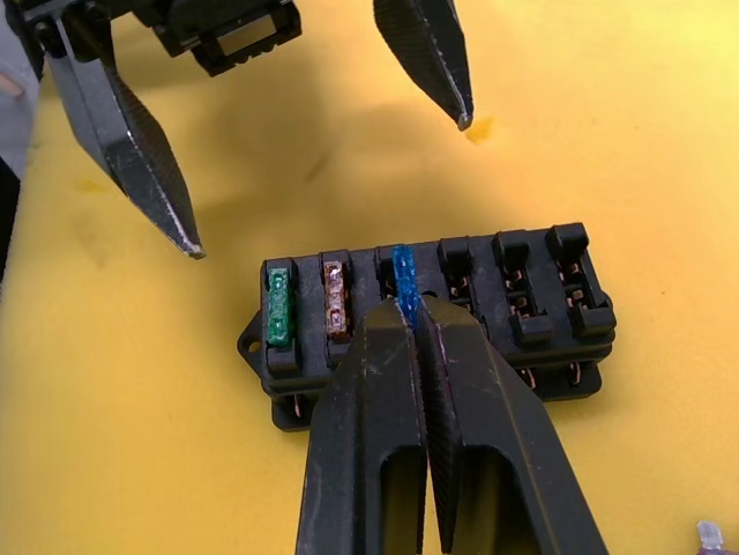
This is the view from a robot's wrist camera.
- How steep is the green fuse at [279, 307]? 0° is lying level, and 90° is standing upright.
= 3 degrees.
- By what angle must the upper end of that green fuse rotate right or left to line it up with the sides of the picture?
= Turn it 1 degree right.
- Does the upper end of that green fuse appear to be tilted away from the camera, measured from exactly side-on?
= Yes.
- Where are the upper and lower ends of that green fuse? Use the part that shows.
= [278, 268] and [280, 346]
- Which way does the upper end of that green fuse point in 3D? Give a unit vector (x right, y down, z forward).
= x=-0.12, y=-0.86, z=0.50
